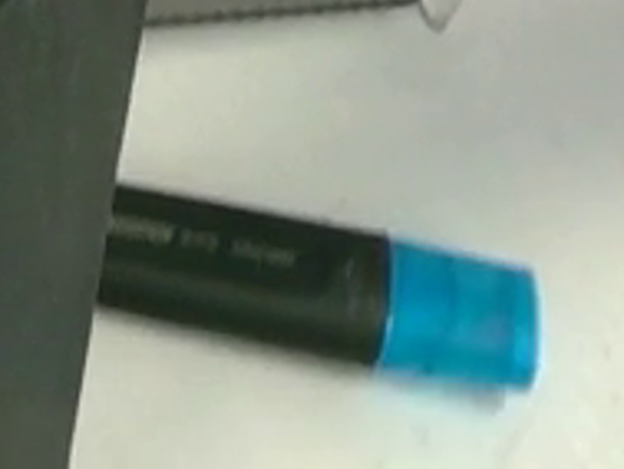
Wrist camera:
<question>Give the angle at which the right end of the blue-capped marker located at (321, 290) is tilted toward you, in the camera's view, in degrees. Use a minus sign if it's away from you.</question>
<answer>-11</answer>
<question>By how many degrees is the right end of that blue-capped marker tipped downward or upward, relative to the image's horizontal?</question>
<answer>12° down</answer>
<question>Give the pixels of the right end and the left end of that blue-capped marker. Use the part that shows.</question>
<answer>(541, 337) and (102, 244)</answer>
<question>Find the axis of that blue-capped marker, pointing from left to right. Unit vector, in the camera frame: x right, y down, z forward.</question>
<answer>x=0.96, y=0.21, z=0.18</answer>
